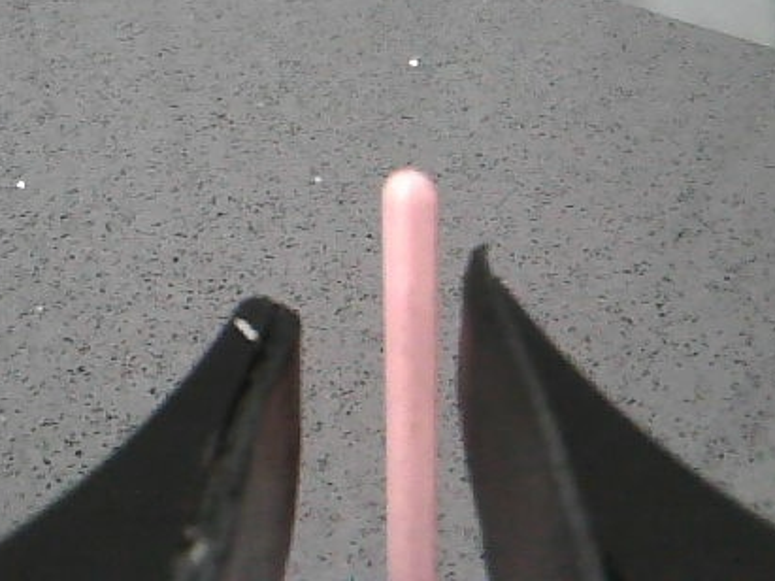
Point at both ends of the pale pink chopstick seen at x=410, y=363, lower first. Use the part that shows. x=411, y=580 and x=410, y=170
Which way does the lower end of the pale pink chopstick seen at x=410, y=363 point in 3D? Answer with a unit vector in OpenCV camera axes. (0.00, 0.96, 0.27)
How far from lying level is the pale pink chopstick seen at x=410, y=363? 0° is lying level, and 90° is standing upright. 60 degrees
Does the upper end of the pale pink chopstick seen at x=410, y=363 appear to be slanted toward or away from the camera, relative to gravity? away
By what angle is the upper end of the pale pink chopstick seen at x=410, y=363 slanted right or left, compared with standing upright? 2 degrees left
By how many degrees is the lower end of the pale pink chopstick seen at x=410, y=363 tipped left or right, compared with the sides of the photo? 0 degrees
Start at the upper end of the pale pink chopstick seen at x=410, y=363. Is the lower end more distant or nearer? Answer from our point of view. more distant
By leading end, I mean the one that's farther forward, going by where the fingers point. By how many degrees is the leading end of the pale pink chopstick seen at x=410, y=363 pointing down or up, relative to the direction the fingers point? 74 degrees up
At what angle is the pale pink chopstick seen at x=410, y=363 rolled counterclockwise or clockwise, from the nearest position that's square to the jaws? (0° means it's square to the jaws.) 1 degree clockwise
